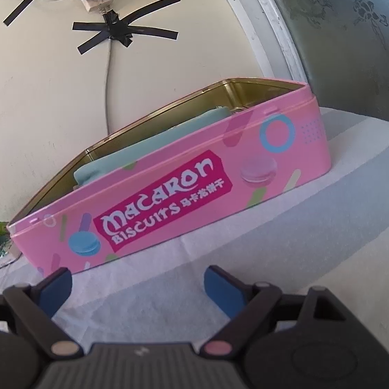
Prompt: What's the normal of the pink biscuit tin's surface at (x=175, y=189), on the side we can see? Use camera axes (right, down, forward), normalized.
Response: (0.10, 0.43, -0.90)

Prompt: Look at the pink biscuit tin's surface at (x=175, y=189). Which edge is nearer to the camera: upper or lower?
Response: upper

